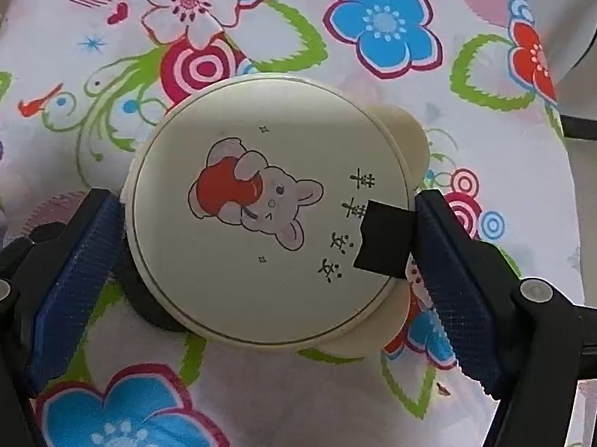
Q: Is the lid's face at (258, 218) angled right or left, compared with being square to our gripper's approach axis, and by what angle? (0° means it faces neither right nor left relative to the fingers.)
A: 1 degree left
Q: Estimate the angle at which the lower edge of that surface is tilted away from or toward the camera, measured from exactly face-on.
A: 11 degrees toward
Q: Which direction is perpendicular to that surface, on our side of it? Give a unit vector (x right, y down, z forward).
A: [0.06, -0.18, -0.98]
